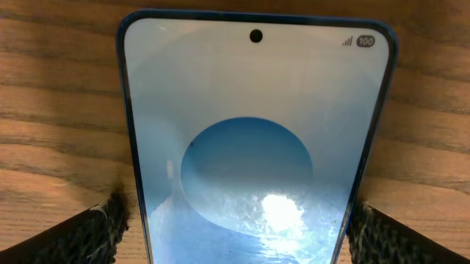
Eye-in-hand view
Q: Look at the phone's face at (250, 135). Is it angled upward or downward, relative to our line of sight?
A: down
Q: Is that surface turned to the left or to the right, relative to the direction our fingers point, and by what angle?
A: 0 degrees
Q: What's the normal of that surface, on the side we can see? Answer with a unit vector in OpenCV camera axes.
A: (0.00, 0.37, -0.93)
